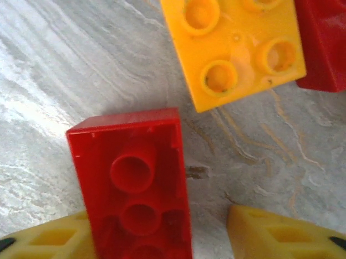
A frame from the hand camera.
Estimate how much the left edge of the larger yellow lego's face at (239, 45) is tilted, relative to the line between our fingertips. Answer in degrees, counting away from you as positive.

1

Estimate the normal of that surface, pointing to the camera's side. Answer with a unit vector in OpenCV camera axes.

x=0.00, y=0.28, z=-0.96

